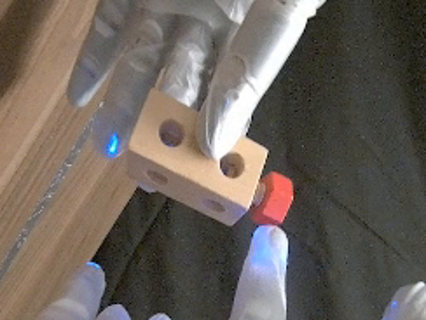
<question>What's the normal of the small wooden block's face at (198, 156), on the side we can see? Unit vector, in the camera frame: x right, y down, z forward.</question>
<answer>(0.16, -0.49, -0.86)</answer>
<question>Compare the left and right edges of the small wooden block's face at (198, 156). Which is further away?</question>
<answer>right</answer>
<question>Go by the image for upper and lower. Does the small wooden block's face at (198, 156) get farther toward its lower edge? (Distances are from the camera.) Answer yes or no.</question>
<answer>no</answer>
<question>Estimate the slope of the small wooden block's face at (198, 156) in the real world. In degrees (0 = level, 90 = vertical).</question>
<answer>89 degrees</answer>
